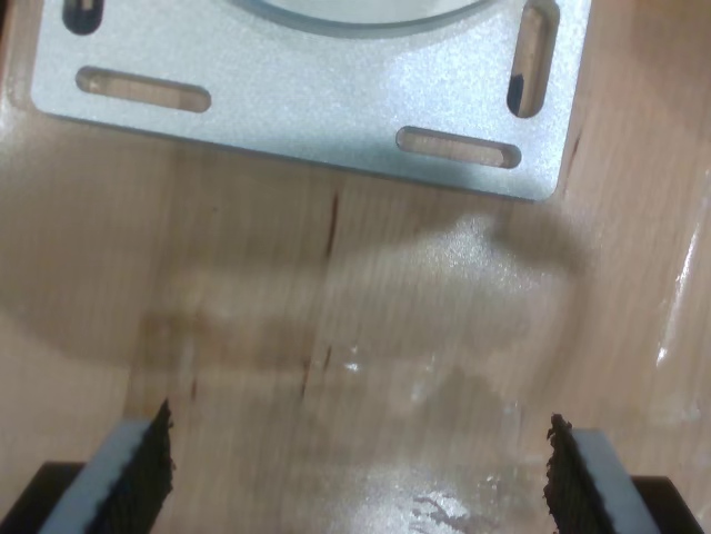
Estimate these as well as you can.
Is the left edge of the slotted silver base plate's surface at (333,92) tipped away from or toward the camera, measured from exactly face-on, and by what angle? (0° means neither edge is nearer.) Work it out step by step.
Normal (right, down, forward): [0.06, 0.13, -0.99]
Result: Toward by 2°.
